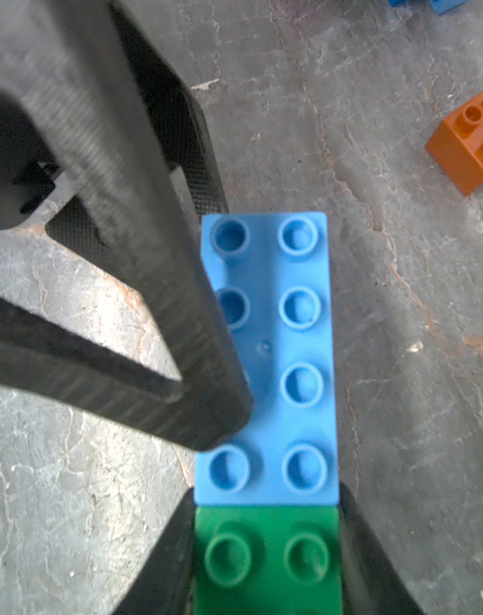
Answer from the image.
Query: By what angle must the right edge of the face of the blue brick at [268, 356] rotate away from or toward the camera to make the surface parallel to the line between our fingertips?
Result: turn it away from the camera by 3°
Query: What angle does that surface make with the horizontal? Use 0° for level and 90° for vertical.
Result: 3°
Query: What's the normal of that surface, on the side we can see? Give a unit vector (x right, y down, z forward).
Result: [-0.12, -0.22, -0.97]
